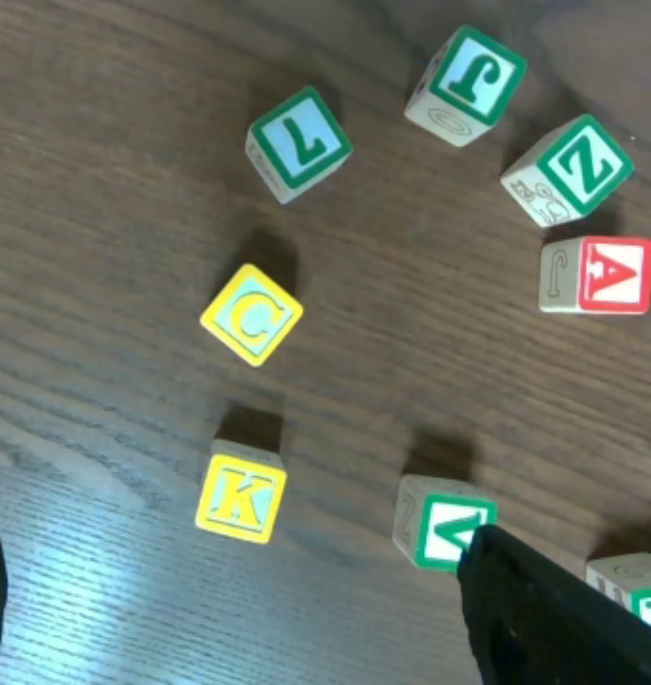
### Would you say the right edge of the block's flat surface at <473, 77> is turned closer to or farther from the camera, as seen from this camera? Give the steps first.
Normal (right, down, forward): [0.17, 0.02, -0.98]
Result: farther from the camera

